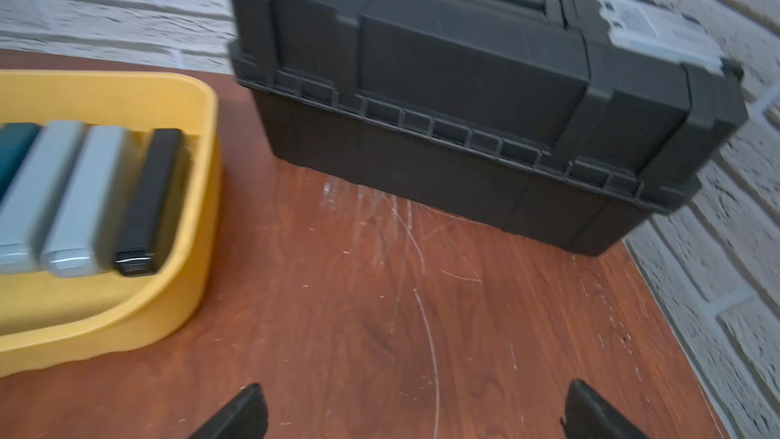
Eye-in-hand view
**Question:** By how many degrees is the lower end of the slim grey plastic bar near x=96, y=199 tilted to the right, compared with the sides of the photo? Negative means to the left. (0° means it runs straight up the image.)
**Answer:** -15

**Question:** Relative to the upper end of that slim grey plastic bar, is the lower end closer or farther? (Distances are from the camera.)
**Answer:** closer

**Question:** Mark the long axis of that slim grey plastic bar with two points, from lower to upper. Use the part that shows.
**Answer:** x=75, y=278 and x=115, y=125

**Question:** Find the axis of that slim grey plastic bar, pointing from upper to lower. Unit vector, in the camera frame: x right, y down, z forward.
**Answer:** (0.26, 0.80, -0.54)

